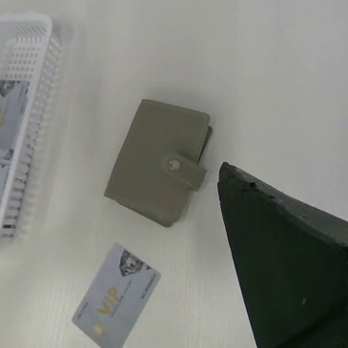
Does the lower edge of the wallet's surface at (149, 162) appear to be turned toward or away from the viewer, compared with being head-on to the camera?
Toward.
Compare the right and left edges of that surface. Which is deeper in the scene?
Left.
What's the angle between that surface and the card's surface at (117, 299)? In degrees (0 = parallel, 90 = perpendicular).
1°.
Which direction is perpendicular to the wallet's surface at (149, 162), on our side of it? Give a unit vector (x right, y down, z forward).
(-0.23, -0.15, -0.96)
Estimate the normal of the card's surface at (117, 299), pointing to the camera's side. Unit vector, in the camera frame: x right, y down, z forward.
(-0.22, -0.15, -0.96)
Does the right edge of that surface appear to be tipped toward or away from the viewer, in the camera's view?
Toward.
